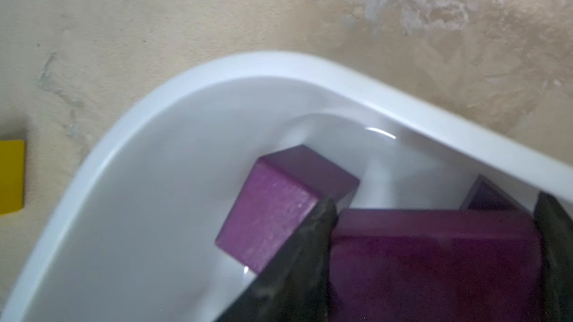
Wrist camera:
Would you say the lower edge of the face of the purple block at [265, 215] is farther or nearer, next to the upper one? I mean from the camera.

Farther.

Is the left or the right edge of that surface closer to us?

Right.

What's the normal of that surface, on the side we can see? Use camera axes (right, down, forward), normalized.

x=-0.50, y=0.10, z=-0.86

